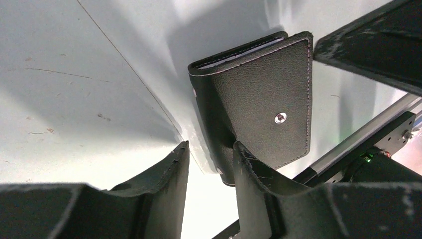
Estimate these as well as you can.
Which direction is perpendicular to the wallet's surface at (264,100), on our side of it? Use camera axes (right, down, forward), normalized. (0.32, 0.49, -0.81)
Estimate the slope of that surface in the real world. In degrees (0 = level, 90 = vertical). 6 degrees
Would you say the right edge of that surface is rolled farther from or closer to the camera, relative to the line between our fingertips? farther from the camera
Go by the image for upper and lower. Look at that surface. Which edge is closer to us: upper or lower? the upper edge
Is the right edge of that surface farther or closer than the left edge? farther
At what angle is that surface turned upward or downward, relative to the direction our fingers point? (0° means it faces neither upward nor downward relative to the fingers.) 19 degrees upward
